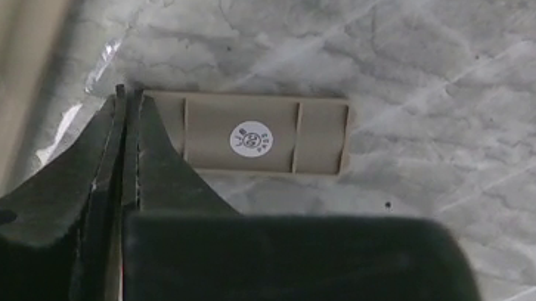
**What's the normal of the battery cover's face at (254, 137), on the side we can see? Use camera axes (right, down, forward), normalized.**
[0.10, 0.48, -0.87]

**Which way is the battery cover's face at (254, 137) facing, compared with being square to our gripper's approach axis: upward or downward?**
Upward.

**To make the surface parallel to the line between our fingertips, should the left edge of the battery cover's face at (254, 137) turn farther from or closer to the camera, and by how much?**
Turn it closer to the camera by 4°.

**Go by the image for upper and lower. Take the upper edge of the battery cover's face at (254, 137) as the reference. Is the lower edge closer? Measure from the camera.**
No.

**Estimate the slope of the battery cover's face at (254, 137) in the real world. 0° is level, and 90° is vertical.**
5°.

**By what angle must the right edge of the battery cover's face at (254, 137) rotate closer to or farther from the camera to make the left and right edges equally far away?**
Turn it closer to the camera by 5°.

